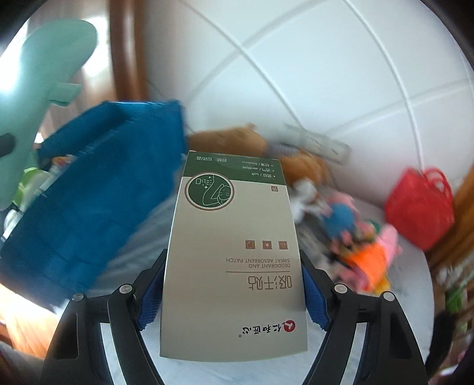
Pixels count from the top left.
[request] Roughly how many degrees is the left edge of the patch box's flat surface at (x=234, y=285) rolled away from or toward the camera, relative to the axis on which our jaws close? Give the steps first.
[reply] Normal (right, down, forward): (0.15, -0.60, -0.79)
Line between the fingertips: (1.00, 0.00, 0.02)
Result: Toward by 7°.
